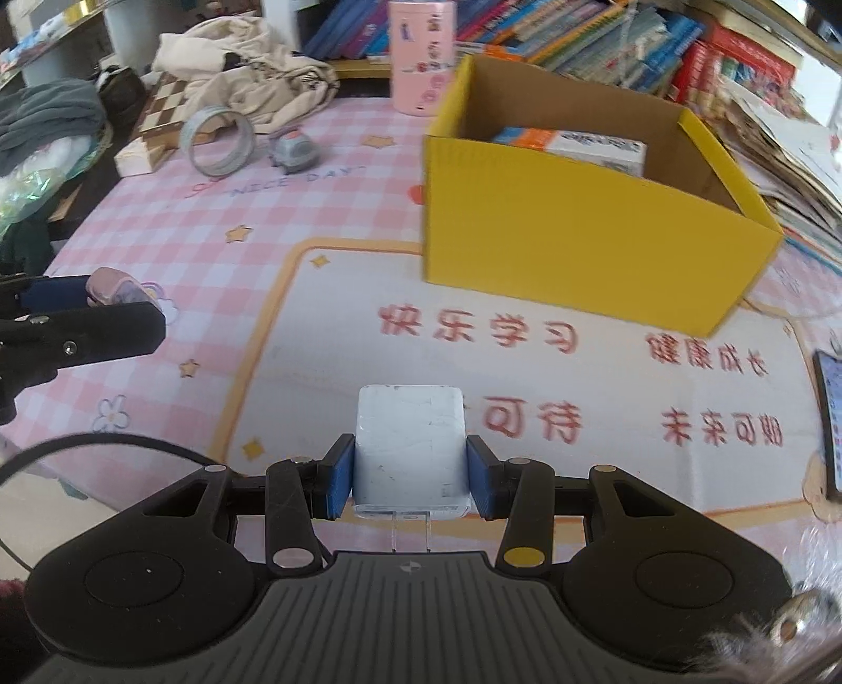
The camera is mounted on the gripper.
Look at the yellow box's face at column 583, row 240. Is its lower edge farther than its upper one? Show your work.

Normal (right, down, forward): [-0.20, 0.82, -0.54]
Result: Yes.

